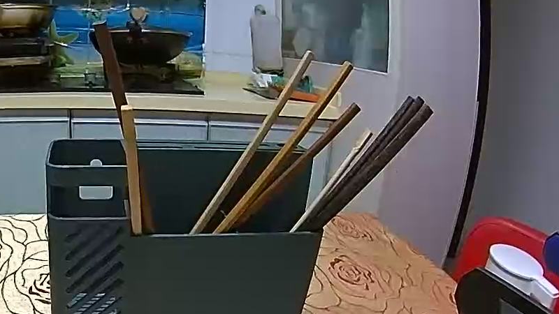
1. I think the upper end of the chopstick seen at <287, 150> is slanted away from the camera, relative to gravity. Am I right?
Yes.
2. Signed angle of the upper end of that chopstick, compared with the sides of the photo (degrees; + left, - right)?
-38
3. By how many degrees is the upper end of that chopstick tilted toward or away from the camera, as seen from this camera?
Away by 2°.
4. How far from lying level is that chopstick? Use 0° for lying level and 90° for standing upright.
55°.
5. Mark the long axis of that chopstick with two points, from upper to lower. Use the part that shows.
<350, 63> and <217, 235>
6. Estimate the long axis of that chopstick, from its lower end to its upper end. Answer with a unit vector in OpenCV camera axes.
[0.64, -0.77, 0.02]
